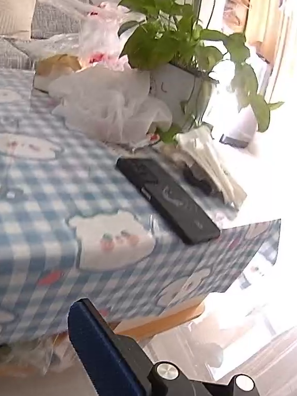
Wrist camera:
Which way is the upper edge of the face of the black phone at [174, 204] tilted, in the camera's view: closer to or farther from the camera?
Farther
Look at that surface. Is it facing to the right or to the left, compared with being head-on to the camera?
Right
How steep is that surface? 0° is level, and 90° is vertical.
1 degree
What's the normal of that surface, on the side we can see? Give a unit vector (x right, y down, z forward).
(0.43, -0.78, -0.47)
